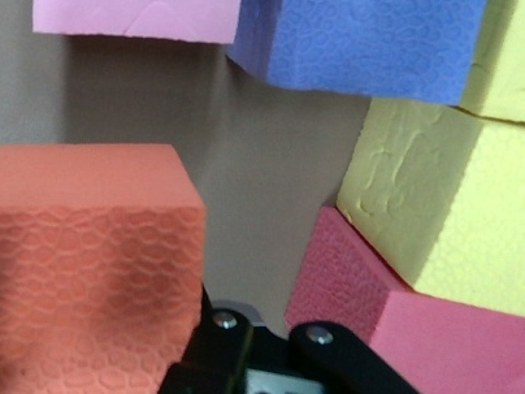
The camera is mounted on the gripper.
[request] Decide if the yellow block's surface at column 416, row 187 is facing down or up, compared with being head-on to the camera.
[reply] Up.
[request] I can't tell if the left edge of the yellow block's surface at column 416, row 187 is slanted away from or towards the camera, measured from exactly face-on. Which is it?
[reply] Away.
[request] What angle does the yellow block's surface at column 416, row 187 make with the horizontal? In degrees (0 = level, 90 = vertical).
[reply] 89 degrees.
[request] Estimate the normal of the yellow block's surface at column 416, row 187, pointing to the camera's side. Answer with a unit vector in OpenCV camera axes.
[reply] (-0.93, -0.14, -0.34)
